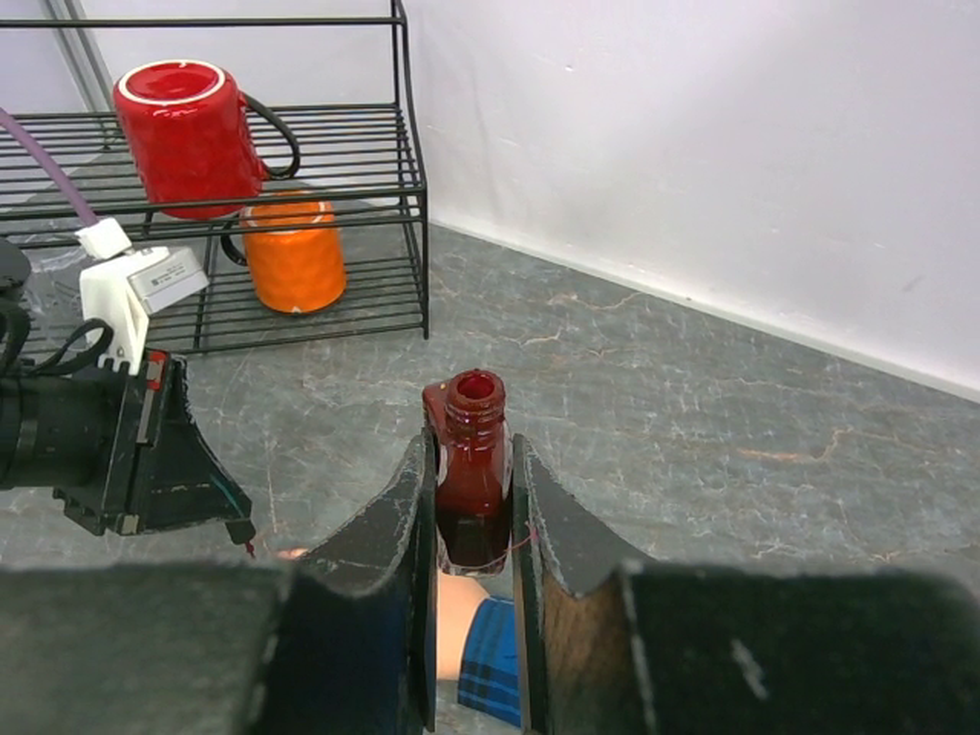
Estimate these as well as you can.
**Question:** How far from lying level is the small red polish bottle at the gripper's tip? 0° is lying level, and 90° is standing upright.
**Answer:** 52 deg.

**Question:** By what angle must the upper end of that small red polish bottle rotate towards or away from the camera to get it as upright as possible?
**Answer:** Turn it towards the camera by 37 deg.

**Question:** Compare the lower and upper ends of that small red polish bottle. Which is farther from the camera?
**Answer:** The lower end.

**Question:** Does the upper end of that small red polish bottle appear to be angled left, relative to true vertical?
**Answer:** Yes.

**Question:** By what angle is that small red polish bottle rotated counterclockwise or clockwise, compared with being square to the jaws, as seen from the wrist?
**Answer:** Counterclockwise by 3 deg.

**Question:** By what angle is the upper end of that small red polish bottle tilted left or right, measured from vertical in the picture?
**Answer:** Left by 4 deg.

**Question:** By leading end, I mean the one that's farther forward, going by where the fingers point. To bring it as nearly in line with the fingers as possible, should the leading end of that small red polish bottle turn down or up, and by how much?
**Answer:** Turn it down by 53 deg.

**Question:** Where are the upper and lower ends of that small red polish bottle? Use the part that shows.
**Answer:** (465, 370) and (478, 575)

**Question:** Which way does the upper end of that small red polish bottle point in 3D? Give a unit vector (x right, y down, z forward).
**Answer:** (-0.05, -0.97, -0.22)

